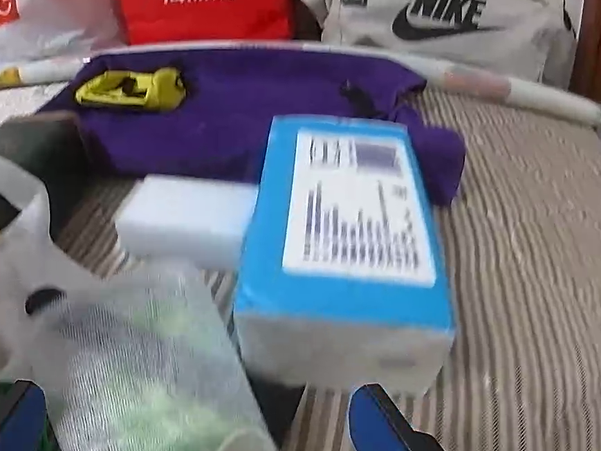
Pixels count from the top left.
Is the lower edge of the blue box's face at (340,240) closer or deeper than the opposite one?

Closer

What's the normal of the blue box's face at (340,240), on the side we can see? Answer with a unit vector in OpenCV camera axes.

[0.04, -0.75, -0.66]

